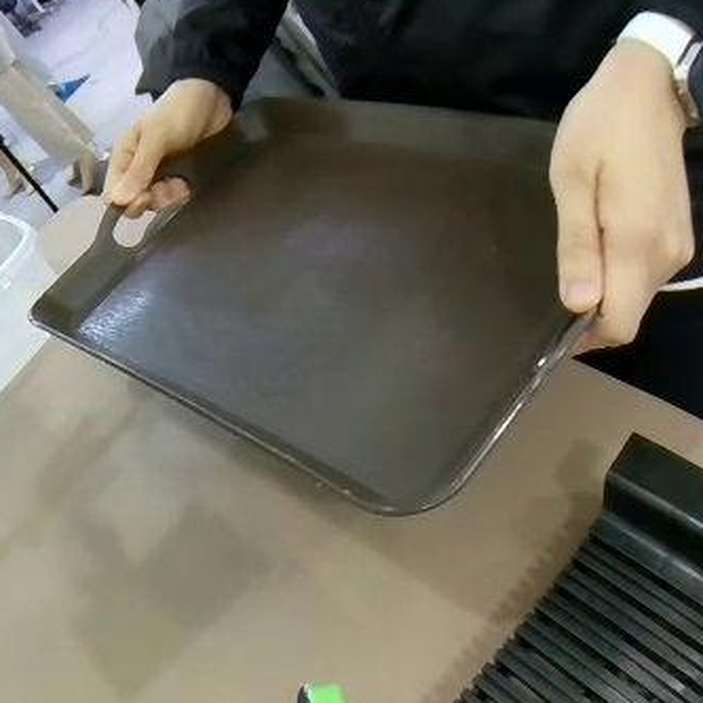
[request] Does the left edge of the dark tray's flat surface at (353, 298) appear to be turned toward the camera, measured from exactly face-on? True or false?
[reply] false
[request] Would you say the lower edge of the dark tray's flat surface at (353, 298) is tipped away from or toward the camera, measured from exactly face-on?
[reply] toward the camera
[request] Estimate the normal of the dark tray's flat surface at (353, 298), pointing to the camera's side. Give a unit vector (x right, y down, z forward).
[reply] x=-0.39, y=-0.63, z=-0.67
